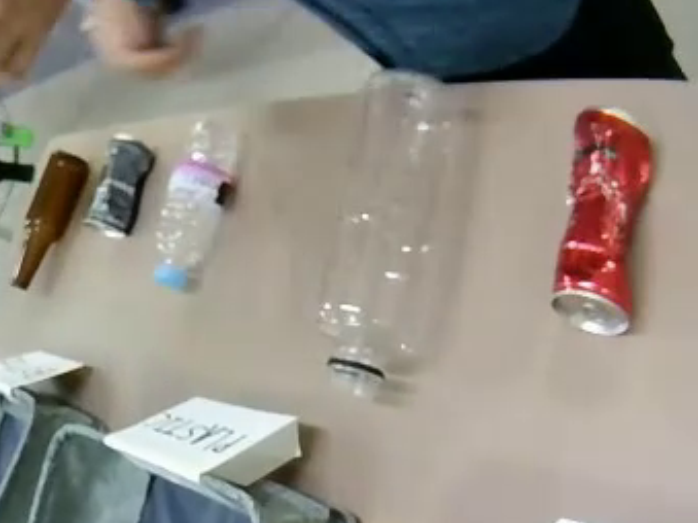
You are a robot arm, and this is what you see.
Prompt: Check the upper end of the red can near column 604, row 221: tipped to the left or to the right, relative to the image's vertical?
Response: right

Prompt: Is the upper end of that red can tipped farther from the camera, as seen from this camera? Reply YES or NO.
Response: YES

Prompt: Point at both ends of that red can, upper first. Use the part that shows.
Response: column 617, row 111 and column 583, row 331

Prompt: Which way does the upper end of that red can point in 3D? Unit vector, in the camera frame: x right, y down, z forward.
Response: (0.30, -0.90, 0.31)

